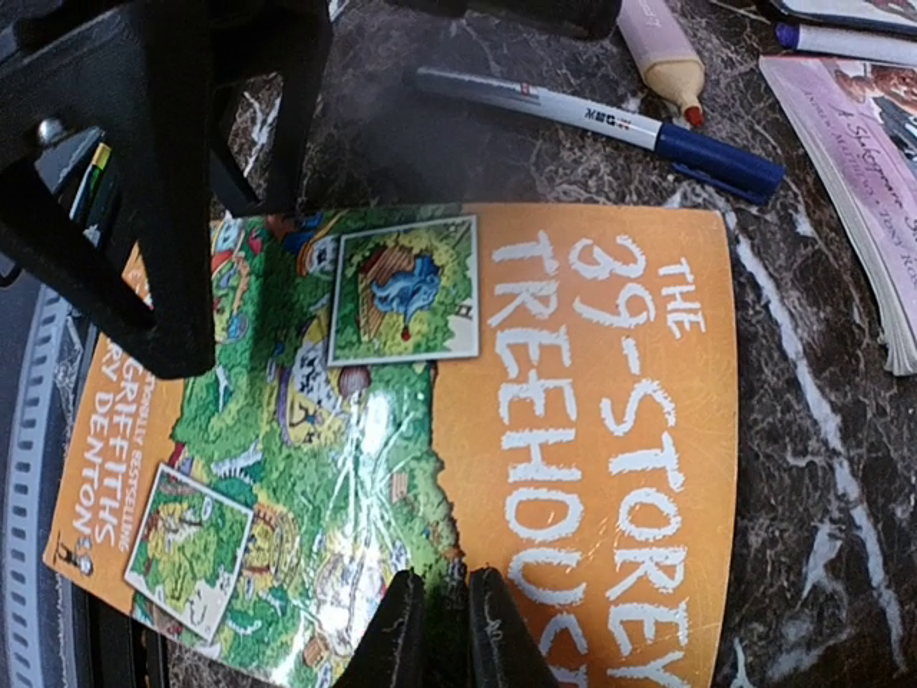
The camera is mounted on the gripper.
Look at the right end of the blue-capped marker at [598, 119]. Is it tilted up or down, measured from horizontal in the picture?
Down.
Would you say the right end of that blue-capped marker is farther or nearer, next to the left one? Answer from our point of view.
Nearer.
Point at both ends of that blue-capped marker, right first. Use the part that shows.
[779, 189] and [411, 75]
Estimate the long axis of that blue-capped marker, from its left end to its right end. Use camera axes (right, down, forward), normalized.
(0.83, 0.42, -0.36)
